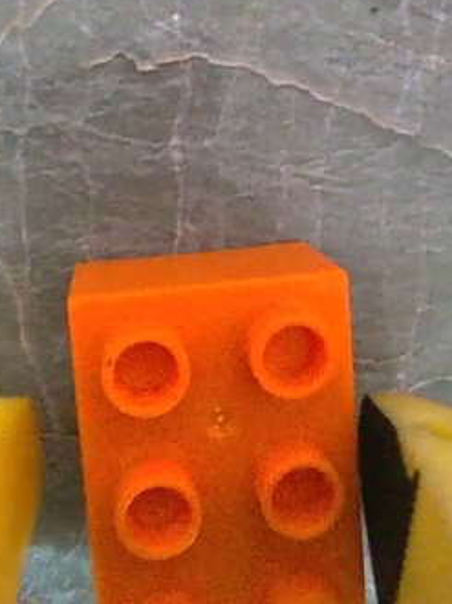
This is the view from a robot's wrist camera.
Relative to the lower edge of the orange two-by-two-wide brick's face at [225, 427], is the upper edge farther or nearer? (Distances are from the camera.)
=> Nearer
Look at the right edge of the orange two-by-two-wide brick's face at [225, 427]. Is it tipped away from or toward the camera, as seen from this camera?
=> Away
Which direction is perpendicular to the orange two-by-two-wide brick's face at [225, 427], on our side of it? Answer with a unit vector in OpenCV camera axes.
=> [0.14, 0.23, -0.96]
